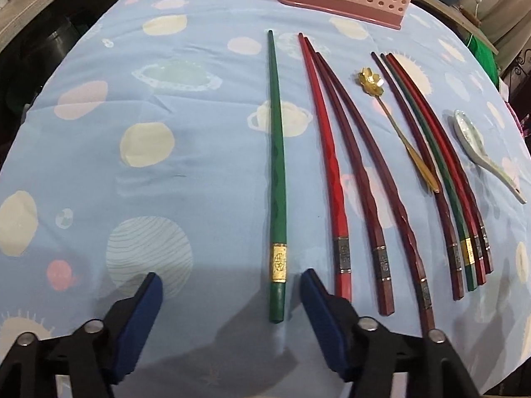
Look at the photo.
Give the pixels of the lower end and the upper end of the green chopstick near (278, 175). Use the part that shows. (275, 322) and (269, 30)
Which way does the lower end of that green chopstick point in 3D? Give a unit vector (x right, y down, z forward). (-0.01, 0.92, -0.40)
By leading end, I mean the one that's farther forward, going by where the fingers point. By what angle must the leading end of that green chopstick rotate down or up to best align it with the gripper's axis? Turn it 53 degrees down
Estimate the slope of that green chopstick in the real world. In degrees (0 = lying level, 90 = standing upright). 1 degree
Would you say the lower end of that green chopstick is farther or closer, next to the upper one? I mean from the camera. Closer
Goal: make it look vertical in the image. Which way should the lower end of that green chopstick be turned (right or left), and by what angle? Turn it 1 degree left
